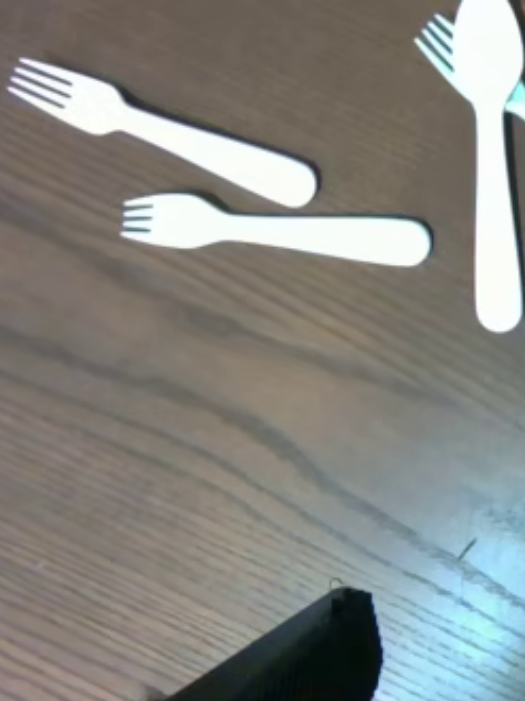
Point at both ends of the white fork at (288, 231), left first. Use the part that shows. (121, 216) and (430, 245)
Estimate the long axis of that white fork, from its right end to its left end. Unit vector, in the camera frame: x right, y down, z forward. (-0.87, -0.10, 0.49)
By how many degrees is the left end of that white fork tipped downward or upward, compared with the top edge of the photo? upward by 5°
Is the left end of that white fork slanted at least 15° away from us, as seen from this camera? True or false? true
